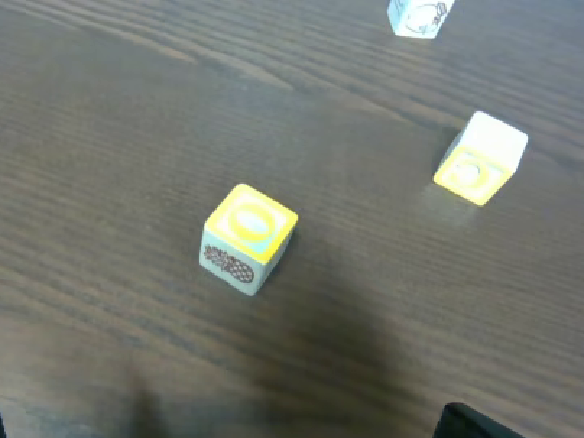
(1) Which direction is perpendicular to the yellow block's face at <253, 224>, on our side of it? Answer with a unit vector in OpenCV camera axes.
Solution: x=0.23, y=-0.55, z=-0.80
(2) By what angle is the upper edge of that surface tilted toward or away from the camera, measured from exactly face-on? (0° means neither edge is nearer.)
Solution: away by 33°
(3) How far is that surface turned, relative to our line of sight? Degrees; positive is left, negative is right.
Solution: -11
